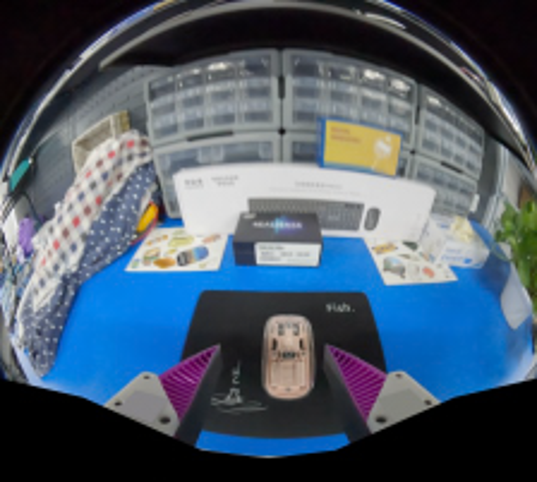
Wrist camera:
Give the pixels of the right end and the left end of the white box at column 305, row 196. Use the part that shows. column 433, row 217 and column 173, row 194
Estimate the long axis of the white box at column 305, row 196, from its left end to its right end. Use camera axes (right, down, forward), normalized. x=1.00, y=0.05, z=-0.04
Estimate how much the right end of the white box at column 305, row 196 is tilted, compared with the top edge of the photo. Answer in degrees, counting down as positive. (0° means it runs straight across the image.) 5
